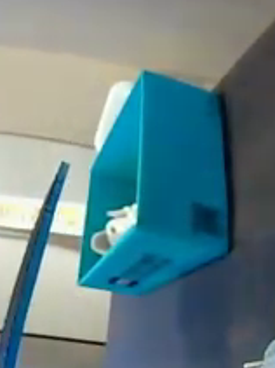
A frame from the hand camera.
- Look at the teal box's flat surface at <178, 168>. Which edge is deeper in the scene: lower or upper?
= the upper edge
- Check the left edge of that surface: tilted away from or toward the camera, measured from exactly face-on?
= toward the camera
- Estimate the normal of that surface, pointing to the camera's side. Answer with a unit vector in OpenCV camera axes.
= (0.37, -0.46, -0.81)
